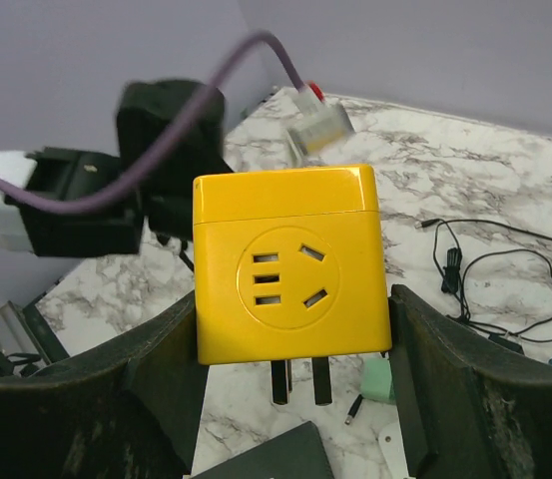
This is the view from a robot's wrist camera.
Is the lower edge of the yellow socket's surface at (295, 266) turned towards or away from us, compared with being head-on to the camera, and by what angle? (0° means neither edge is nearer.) 5° towards
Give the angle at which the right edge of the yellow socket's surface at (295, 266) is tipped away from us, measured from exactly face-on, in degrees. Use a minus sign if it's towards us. -3
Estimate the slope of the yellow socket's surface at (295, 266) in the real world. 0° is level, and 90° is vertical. 35°
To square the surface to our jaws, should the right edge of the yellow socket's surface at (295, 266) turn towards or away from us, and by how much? turn it 2° towards us
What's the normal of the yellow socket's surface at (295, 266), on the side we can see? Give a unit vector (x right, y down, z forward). [-0.10, -0.15, -0.98]
